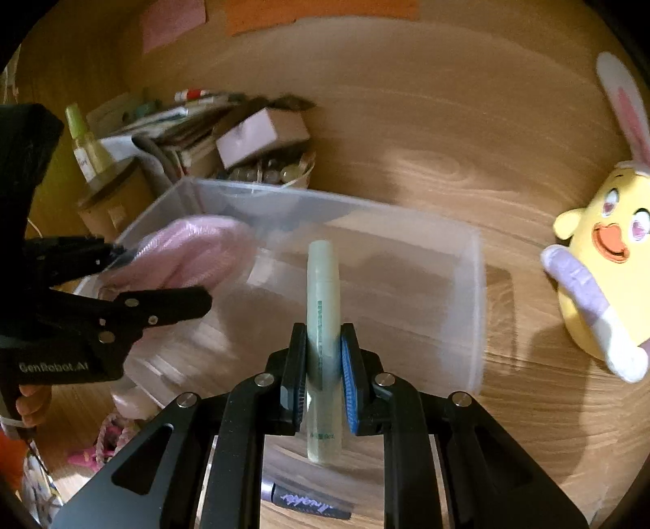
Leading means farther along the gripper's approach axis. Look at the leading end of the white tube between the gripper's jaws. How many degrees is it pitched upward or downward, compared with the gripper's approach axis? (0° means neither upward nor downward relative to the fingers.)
Up by 53°
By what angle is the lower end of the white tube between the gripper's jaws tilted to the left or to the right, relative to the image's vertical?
0°
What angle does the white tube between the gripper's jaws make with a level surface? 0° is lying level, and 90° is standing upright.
18°
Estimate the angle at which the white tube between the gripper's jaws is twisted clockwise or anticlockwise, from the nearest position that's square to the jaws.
0°
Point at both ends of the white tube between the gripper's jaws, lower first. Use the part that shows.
(324, 463) and (323, 240)
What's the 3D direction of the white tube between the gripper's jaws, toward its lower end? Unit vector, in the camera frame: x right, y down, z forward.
[0.01, 0.92, -0.39]
